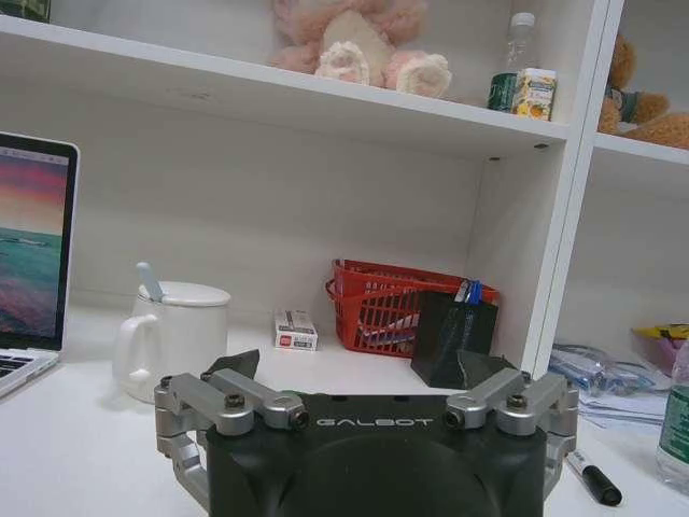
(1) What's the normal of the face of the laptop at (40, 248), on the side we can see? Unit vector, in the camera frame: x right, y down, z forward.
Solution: [0.10, 0.12, -0.99]
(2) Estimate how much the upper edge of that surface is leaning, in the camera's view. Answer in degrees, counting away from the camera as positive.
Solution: -7
